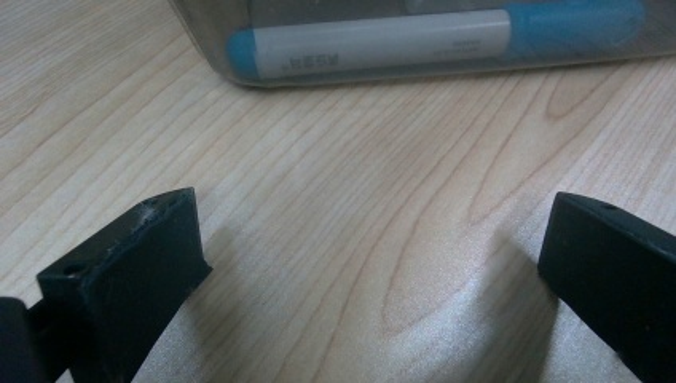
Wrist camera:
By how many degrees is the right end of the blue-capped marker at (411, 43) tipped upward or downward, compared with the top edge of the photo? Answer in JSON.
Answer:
{"direction": "up", "degrees": 4}
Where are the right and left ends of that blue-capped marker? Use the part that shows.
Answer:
(642, 26) and (227, 56)
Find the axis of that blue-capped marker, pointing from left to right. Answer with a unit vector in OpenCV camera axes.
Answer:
[0.99, -0.09, 0.05]
